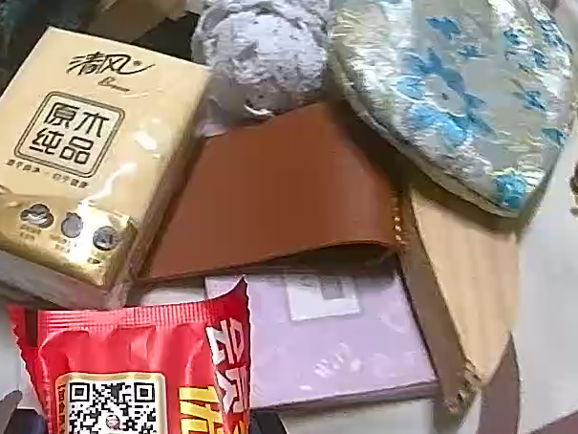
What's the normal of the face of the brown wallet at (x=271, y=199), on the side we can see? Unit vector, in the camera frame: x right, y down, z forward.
[-0.20, -0.42, -0.89]
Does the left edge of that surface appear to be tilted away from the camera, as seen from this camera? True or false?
true
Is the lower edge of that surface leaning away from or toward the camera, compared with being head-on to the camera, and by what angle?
27° toward the camera
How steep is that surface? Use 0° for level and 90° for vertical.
15°
